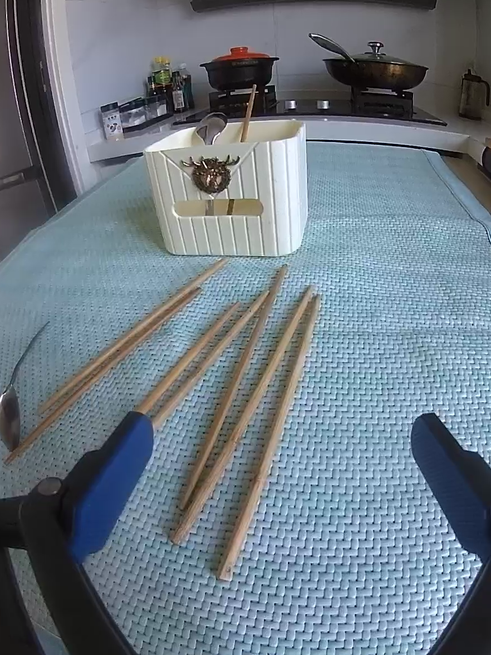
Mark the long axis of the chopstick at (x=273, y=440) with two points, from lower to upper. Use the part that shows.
(x=222, y=580) and (x=320, y=295)
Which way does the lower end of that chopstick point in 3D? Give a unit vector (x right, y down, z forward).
[-0.35, 0.67, -0.66]
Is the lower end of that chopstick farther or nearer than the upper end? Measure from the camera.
Nearer
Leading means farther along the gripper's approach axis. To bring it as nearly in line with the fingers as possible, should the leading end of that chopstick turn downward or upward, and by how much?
Turn it 28 deg downward
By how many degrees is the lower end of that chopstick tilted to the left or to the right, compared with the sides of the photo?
19 deg to the left
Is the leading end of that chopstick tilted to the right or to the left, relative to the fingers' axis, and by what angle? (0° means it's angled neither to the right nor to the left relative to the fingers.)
18 deg to the right
